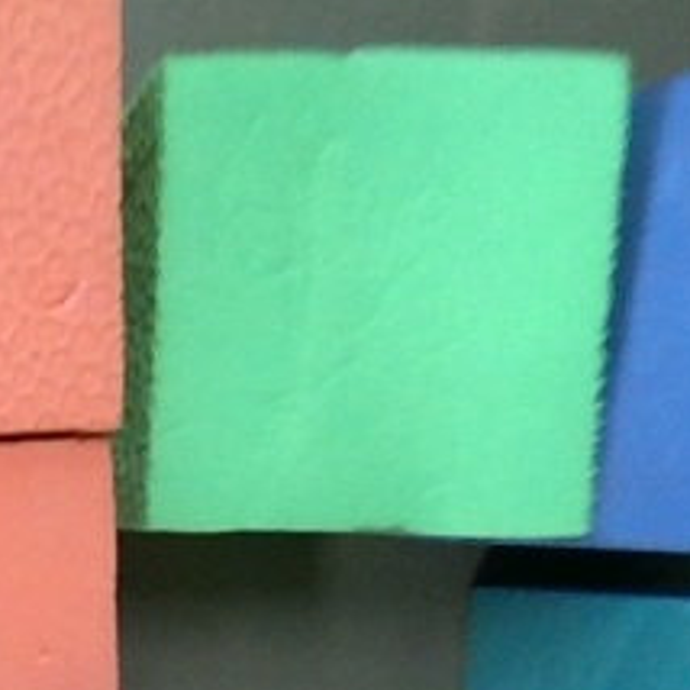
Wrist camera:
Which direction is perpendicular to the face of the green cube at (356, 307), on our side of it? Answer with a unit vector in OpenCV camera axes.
[0.41, -0.09, -0.91]
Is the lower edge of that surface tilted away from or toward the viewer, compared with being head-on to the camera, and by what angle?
Toward the viewer by 7°.
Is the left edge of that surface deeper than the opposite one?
No.
